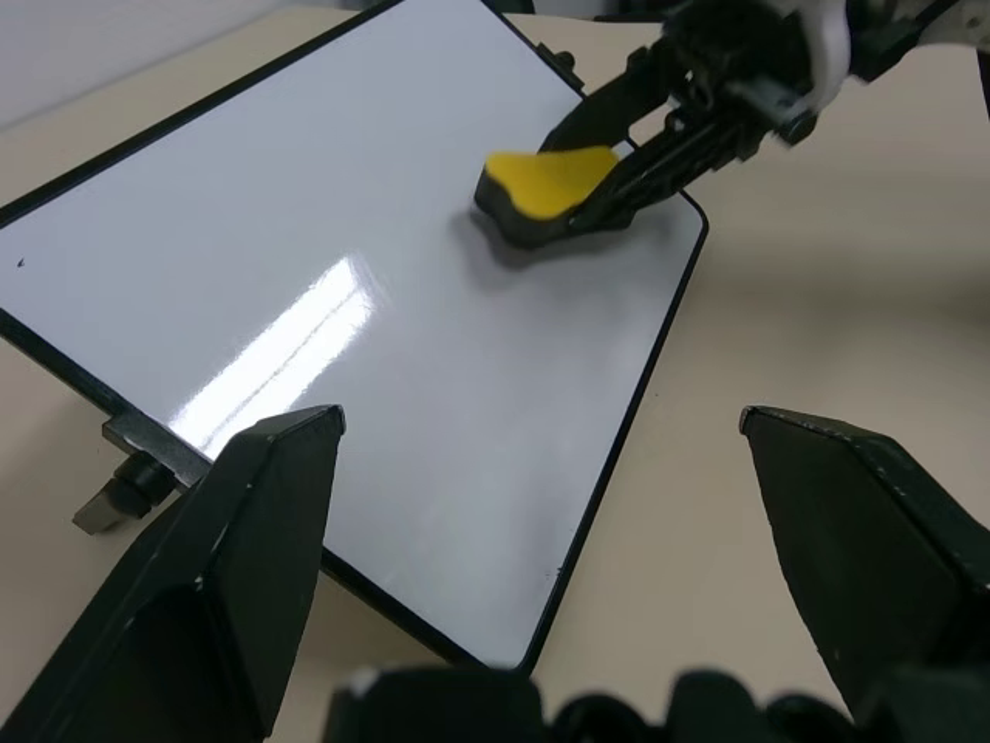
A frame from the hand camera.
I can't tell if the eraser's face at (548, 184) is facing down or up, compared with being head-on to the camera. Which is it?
up
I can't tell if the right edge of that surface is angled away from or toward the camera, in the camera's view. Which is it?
away
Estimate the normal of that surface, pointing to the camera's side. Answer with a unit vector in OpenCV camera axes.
[0.31, -0.50, -0.81]
